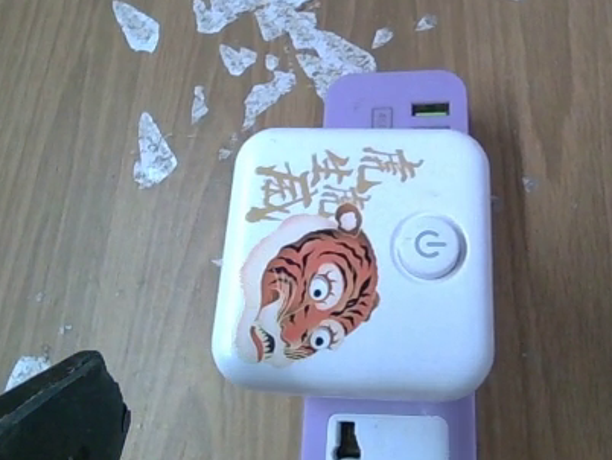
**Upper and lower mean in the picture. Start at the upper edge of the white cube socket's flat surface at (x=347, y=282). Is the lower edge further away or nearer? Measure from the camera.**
nearer

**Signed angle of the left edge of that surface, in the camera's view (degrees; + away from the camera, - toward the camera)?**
6

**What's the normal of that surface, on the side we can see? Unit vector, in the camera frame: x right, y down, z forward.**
x=-0.17, y=-0.27, z=-0.95

